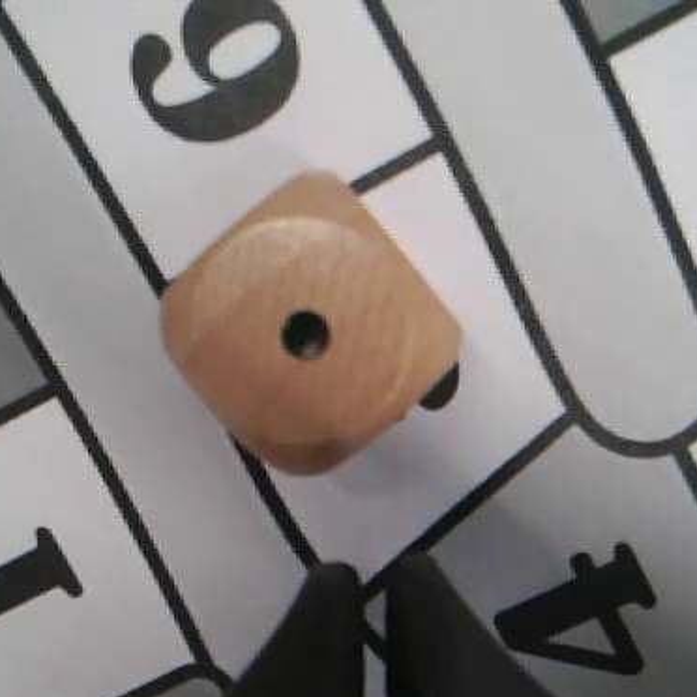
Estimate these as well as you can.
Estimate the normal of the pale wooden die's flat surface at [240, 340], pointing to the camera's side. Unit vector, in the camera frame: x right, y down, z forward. [-0.03, 0.07, -1.00]
